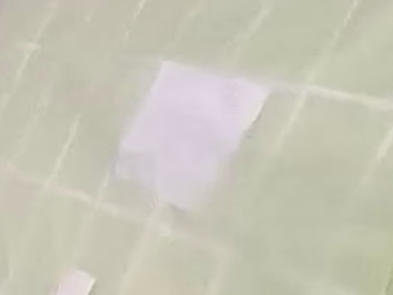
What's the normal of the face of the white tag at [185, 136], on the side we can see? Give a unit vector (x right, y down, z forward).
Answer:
(-0.69, -0.46, -0.56)
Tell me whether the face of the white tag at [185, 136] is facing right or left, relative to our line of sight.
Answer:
Left
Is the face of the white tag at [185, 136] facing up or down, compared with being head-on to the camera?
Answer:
Up
